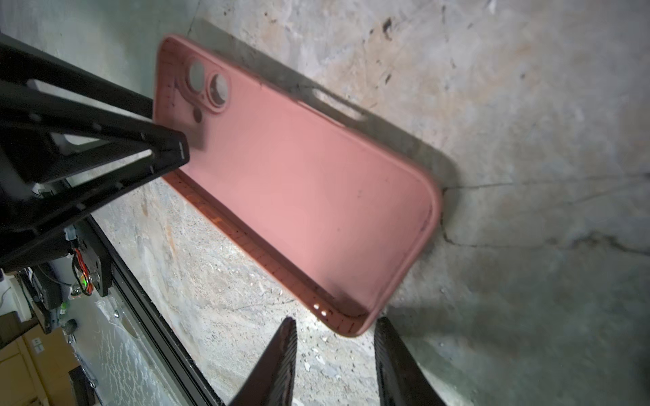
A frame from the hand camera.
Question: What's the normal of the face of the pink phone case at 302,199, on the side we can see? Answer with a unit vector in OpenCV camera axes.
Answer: [-0.52, 0.23, -0.82]

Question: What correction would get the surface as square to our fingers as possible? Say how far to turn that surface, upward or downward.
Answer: turn it 12° down

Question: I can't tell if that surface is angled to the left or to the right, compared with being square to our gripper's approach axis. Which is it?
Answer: left

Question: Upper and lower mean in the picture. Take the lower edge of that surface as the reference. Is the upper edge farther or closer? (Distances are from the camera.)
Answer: closer

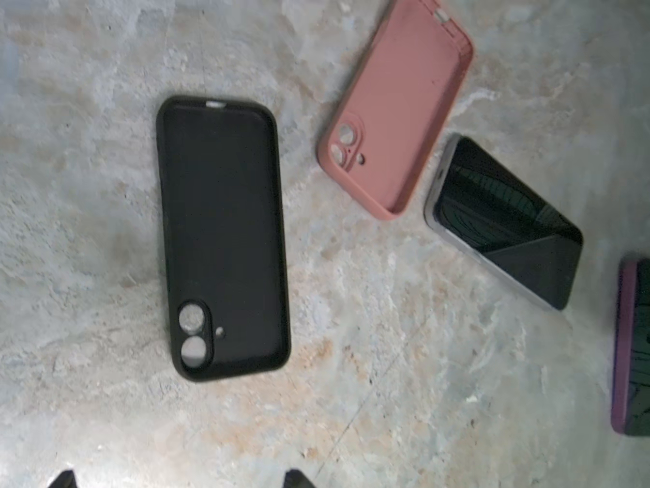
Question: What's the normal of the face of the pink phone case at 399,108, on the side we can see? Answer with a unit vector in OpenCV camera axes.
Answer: [0.62, -0.15, -0.77]

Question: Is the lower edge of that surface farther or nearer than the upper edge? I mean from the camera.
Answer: nearer

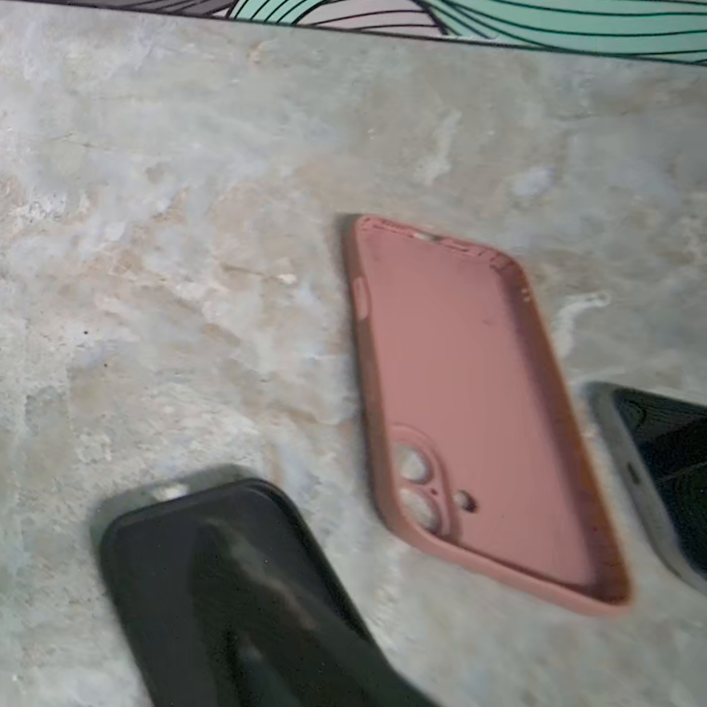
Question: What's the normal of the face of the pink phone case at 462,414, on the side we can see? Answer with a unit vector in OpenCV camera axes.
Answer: [0.51, -0.49, -0.70]

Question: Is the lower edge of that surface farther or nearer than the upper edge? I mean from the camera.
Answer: nearer

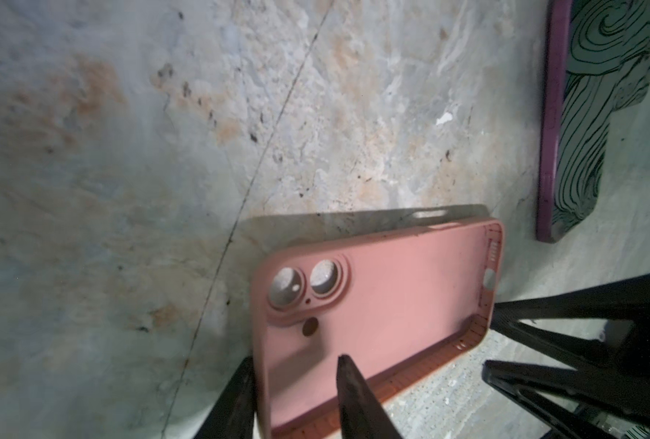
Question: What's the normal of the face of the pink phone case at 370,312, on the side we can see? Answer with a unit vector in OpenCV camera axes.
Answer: [0.54, 0.15, -0.83]

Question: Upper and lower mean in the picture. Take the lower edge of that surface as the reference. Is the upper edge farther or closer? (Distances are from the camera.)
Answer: closer

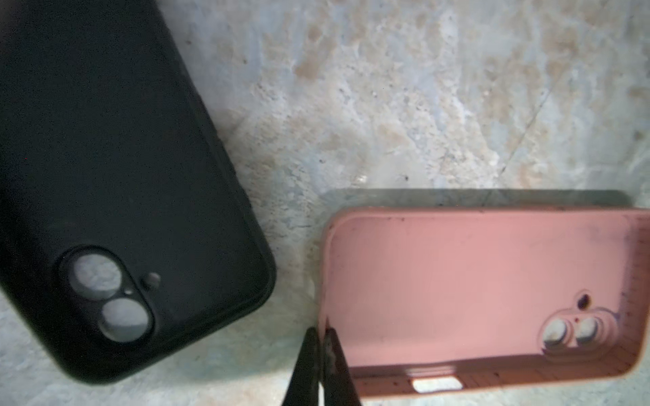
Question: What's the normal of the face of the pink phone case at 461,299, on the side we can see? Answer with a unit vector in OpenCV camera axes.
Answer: [0.12, 0.12, -0.98]

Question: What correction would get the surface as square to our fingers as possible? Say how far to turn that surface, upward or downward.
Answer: turn it 18° down

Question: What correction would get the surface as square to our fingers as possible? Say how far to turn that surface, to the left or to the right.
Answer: turn it 5° left

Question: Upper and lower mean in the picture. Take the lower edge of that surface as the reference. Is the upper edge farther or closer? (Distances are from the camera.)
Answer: closer

